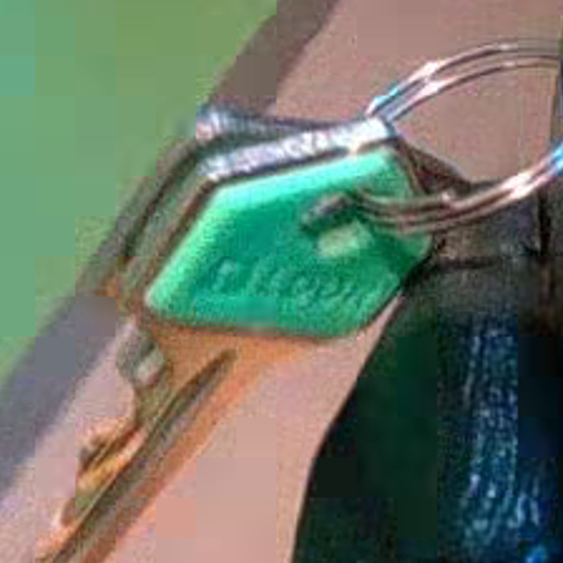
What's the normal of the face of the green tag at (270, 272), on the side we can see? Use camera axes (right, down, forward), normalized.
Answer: [0.18, 0.61, -0.77]
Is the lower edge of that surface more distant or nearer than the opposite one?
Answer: More distant
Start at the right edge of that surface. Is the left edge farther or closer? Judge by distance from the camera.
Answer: Closer
